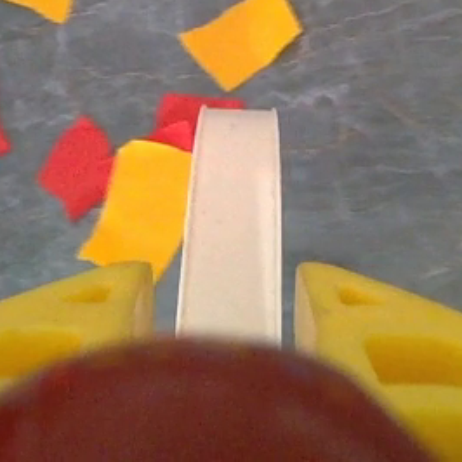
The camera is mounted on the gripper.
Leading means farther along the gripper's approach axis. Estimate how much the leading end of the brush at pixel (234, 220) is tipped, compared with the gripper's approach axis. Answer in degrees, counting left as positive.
-2
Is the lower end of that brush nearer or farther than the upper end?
nearer
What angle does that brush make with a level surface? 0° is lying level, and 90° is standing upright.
8°
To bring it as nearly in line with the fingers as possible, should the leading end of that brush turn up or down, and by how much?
turn it 28° down
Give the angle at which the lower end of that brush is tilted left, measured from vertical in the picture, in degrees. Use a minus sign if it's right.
2
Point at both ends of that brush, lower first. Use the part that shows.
(231, 340) and (238, 108)
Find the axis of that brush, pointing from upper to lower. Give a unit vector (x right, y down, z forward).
[-0.03, 0.94, -0.35]
